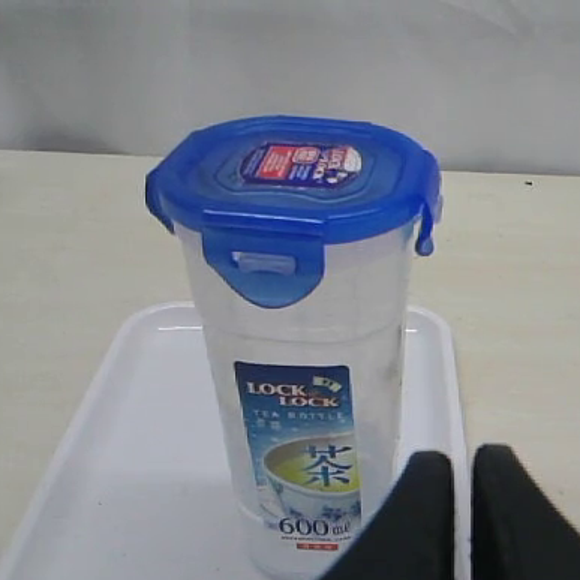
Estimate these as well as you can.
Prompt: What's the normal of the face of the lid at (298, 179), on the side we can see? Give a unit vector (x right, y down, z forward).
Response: (-0.05, -0.85, -0.52)

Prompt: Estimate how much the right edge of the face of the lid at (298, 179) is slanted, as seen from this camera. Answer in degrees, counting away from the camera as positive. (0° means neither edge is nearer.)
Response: -4

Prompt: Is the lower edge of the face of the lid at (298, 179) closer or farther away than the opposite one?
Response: closer

